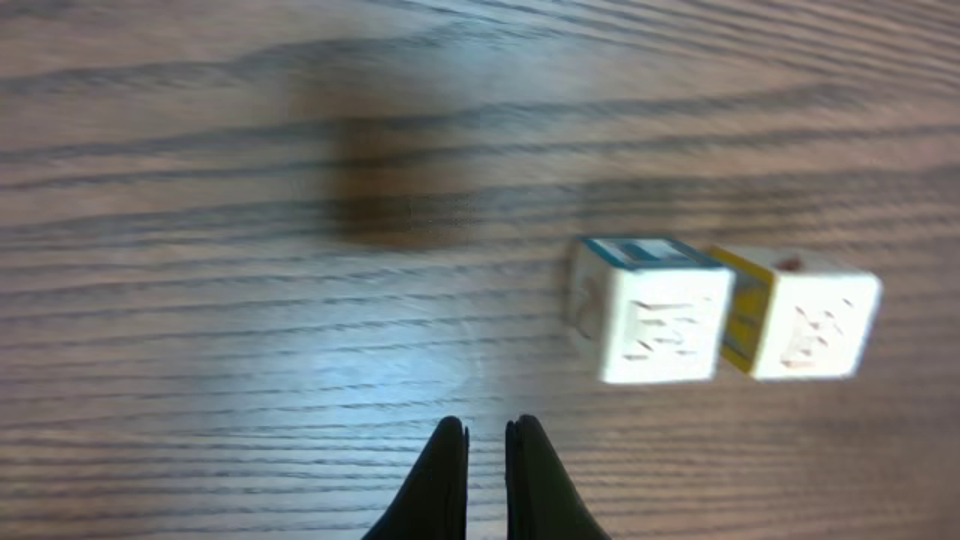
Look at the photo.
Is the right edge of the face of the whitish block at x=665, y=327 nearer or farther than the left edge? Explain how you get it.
Normal (right, down, forward): x=0.15, y=0.29, z=-0.94
Result: Farther.
